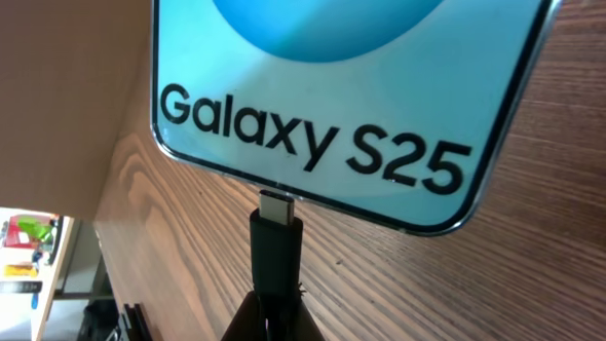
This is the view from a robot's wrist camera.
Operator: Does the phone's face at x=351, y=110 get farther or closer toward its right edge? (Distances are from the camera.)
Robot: closer
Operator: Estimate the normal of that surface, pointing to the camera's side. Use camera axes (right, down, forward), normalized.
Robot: x=-0.34, y=0.21, z=-0.92
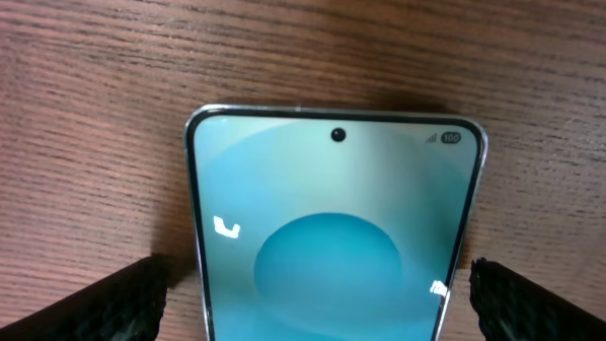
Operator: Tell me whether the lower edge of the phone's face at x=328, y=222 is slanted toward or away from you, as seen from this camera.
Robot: away
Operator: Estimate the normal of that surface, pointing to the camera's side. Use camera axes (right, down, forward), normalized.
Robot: x=-0.03, y=0.39, z=-0.92
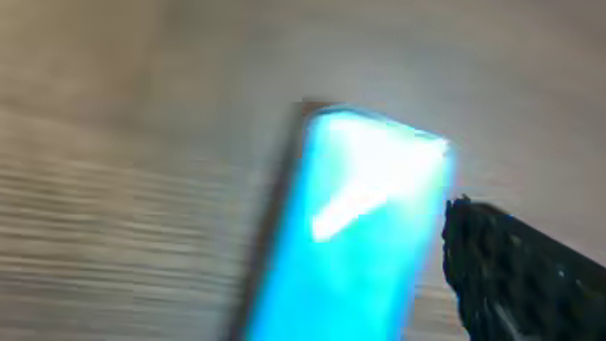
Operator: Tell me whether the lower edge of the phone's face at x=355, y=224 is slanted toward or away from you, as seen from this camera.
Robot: away
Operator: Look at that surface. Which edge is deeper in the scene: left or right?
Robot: the right edge
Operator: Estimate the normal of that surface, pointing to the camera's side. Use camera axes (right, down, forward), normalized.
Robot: x=0.55, y=0.24, z=-0.80
